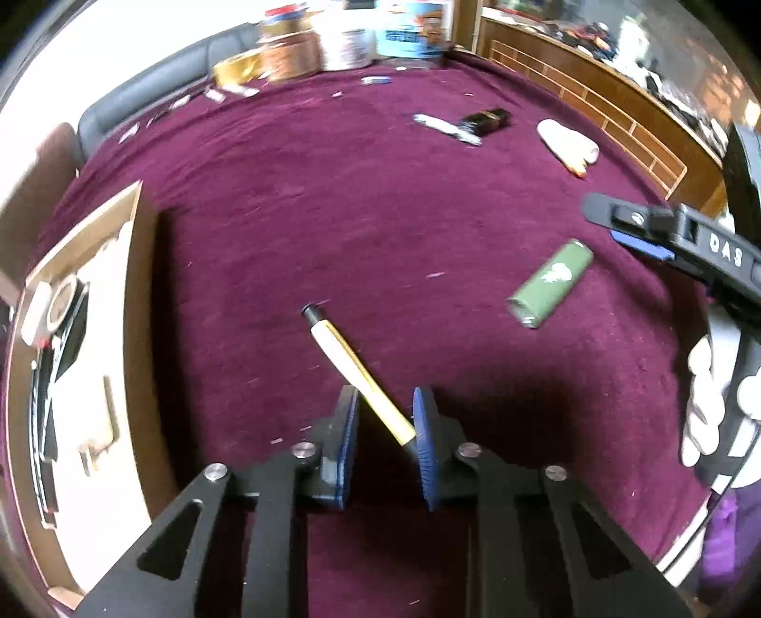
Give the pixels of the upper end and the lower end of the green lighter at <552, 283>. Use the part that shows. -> <585, 244> and <517, 320>
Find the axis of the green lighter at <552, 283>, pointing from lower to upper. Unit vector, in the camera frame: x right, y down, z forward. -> [0.78, -0.59, 0.22]
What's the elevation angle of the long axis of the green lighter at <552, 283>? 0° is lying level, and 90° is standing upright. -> 4°
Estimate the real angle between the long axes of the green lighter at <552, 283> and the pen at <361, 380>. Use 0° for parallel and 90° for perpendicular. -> 90°
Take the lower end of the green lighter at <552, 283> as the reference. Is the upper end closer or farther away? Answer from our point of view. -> farther away
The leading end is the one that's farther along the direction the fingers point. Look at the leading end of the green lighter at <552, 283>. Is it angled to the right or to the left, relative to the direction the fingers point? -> to the right
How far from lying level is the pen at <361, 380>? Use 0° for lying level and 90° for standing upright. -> 0°
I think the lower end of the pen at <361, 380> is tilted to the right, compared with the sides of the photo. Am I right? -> yep
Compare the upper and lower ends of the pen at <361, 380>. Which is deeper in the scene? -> the upper end
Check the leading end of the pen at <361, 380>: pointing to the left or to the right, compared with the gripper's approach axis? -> to the left
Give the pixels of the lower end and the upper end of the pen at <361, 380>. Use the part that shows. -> <421, 452> and <304, 306>
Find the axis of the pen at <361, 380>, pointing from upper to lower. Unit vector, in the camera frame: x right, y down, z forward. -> [0.63, 0.70, -0.35]
